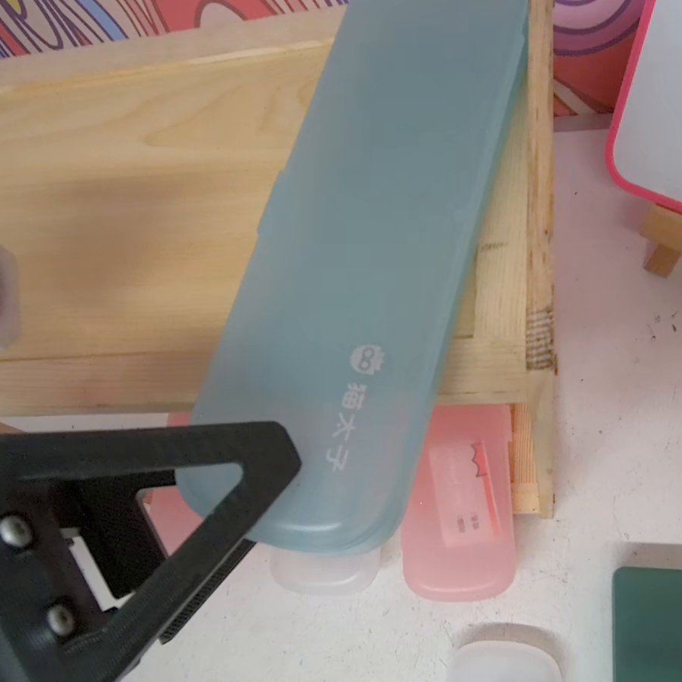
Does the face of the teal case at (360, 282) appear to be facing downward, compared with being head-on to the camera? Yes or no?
No
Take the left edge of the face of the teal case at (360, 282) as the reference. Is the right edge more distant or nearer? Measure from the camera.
Nearer
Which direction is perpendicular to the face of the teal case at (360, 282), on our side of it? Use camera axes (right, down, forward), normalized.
x=-0.31, y=-0.47, z=-0.83
